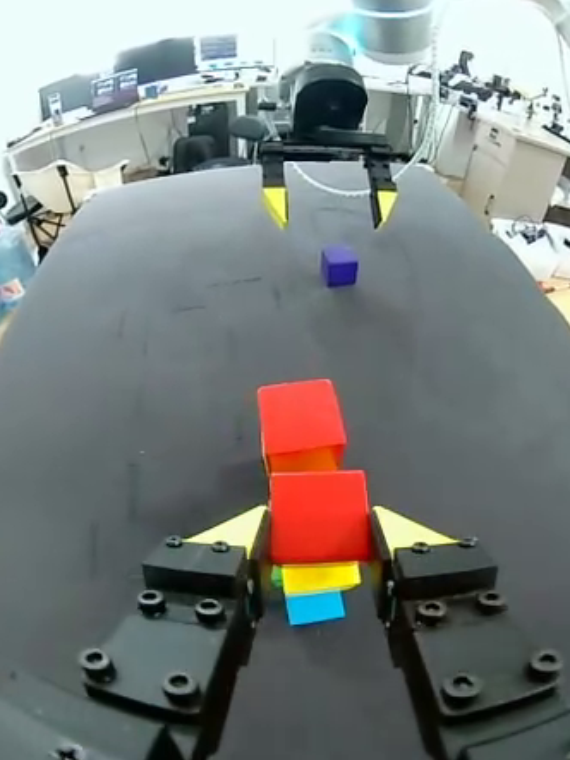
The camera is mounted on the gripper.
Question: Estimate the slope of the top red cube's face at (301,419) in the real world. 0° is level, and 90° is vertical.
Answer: 1 degree

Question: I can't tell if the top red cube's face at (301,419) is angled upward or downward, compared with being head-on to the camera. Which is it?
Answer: up

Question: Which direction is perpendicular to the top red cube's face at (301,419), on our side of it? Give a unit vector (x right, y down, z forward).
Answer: (-0.04, -0.60, -0.80)

